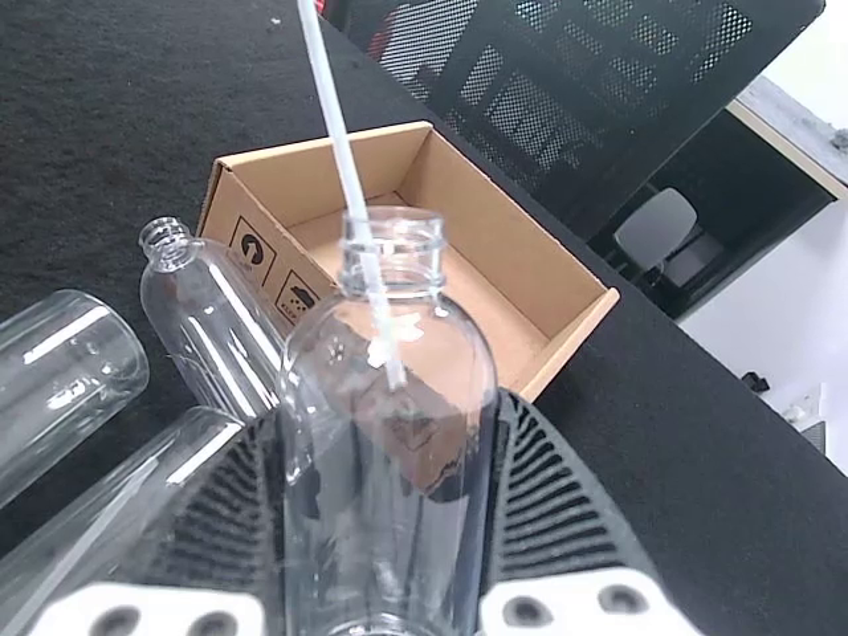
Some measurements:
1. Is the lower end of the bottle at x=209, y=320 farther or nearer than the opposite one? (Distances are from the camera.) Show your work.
Ends: lower x=261, y=416; upper x=154, y=220
Axis, upper to lower (right, down, forward): (0.55, 0.76, -0.36)
Result: Nearer
